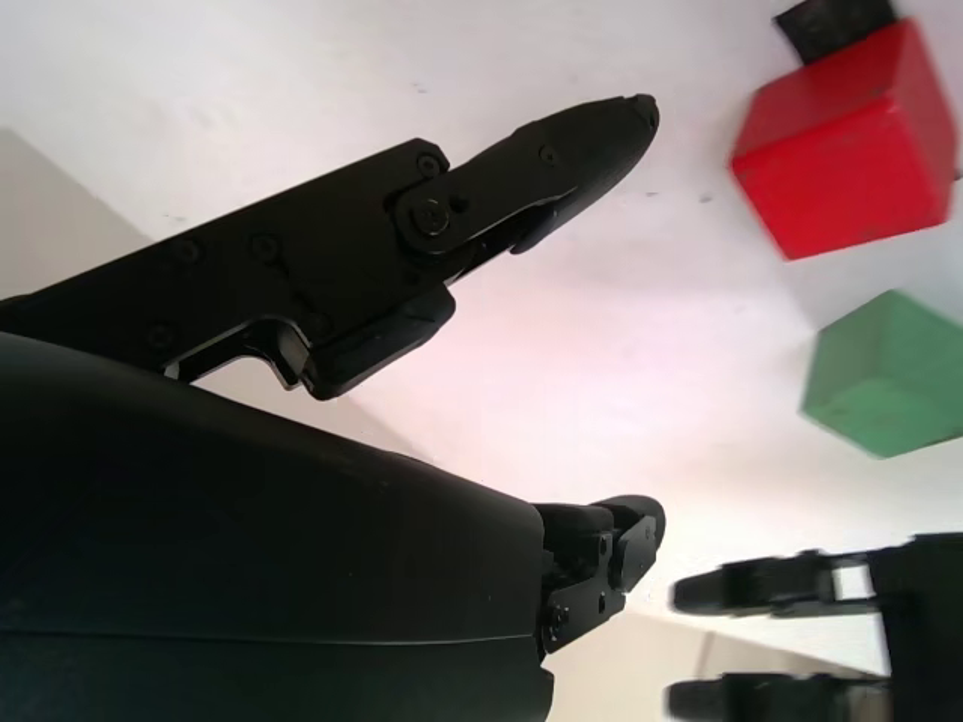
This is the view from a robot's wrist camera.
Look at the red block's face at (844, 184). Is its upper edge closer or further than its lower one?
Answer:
Closer
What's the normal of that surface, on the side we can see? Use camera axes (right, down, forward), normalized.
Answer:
x=-0.40, y=0.80, z=-0.44
